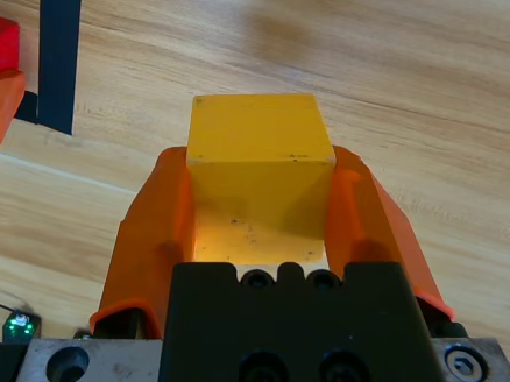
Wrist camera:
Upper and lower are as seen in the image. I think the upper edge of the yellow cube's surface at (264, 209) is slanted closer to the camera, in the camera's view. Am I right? Yes
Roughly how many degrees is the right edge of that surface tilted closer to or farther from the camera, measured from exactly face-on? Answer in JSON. {"direction": "farther", "degrees": 2}
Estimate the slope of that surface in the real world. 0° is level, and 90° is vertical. 7°
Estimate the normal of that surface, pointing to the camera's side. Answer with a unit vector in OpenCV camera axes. (0.01, 0.66, -0.75)
